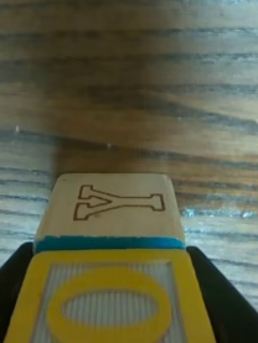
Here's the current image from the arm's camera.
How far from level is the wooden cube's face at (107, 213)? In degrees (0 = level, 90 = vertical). 88 degrees
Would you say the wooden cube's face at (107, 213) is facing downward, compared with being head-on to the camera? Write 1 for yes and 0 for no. 0
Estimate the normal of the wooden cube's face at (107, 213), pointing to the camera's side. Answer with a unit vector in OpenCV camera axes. [0.01, -0.90, -0.43]
